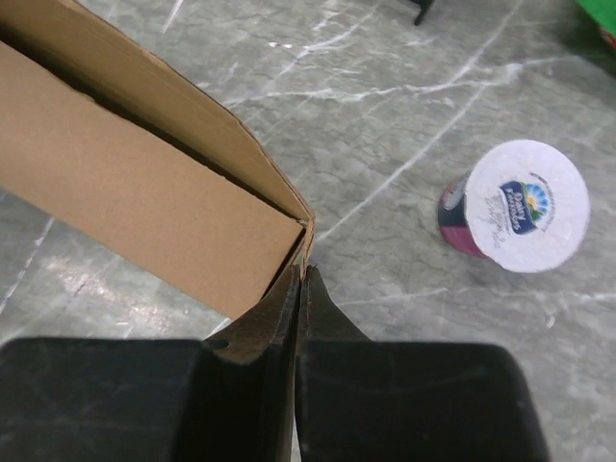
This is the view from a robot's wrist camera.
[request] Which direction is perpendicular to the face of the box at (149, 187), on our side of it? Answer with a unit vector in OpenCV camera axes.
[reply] x=0.04, y=0.01, z=-1.00
